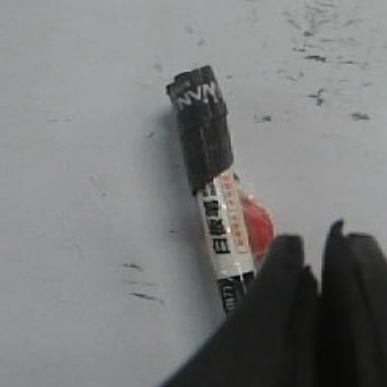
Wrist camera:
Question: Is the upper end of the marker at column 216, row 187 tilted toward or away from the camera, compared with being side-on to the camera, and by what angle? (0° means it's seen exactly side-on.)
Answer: 1 deg away

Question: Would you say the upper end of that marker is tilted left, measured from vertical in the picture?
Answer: Yep

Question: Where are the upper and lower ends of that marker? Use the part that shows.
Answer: column 189, row 69 and column 243, row 308

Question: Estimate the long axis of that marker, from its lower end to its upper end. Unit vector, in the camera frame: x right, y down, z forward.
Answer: [-0.23, -0.97, 0.01]

